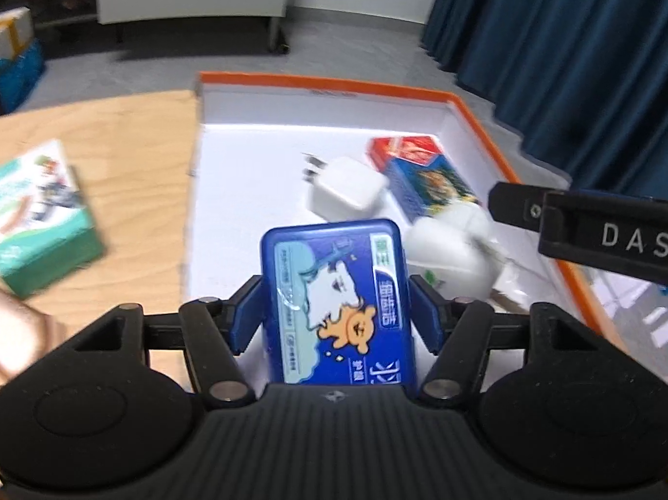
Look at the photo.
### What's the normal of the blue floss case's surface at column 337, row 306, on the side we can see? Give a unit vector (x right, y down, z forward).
(0.01, -0.41, -0.91)

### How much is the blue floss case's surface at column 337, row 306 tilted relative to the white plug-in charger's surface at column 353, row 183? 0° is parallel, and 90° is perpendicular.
12 deg

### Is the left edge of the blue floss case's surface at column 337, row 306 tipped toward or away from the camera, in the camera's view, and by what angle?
toward the camera by 1 deg

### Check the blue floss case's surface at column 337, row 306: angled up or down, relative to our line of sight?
up

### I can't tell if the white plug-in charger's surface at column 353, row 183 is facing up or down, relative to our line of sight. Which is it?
up

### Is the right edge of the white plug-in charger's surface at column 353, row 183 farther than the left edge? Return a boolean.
true

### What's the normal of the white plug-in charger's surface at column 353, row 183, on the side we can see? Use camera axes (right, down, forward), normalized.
(0.18, -0.52, -0.84)

